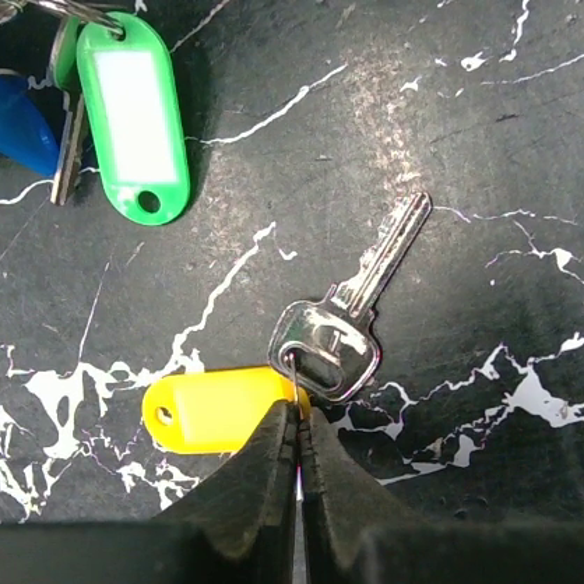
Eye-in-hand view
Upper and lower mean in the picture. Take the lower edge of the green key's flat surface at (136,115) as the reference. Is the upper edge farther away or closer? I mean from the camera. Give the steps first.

Normal (right, down, forward): x=-0.06, y=0.43, z=-0.90
Result: Closer

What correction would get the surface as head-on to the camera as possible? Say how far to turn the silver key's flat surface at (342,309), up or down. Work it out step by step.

Normal (right, down, forward): x=-0.38, y=0.05, z=-0.92
Result: Turn it 4 deg up

